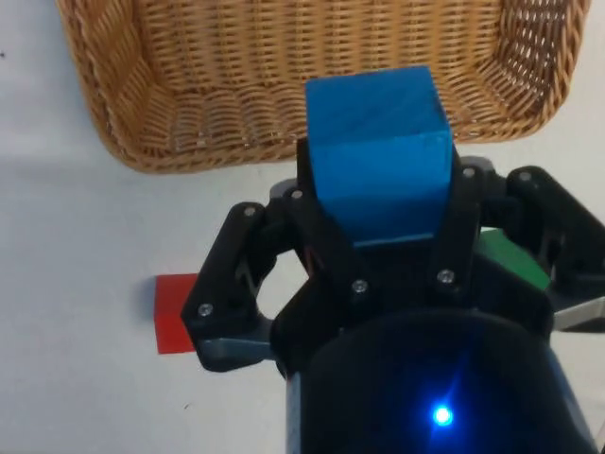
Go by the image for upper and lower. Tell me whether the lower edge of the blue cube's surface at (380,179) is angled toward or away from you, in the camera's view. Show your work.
Normal (right, down, forward): (-0.01, 0.53, -0.85)
Result: Away.
